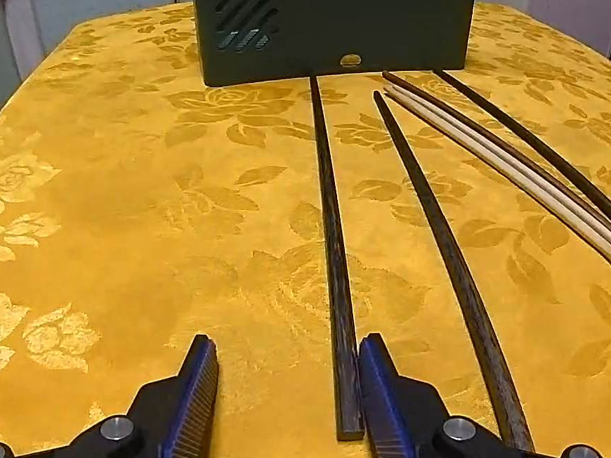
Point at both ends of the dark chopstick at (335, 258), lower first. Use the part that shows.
(351, 440) and (314, 76)
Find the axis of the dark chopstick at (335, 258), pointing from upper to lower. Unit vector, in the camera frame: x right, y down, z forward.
(0.02, 0.65, -0.76)
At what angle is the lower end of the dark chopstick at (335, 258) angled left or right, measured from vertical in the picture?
right by 6 degrees
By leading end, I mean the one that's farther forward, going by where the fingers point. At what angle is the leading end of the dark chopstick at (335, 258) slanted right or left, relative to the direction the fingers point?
right by 1 degree
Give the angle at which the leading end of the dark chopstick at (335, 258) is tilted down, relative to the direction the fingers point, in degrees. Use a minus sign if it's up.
-27
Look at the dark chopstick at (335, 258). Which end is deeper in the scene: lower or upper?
upper
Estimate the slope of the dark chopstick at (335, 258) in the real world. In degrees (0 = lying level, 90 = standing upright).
1 degree
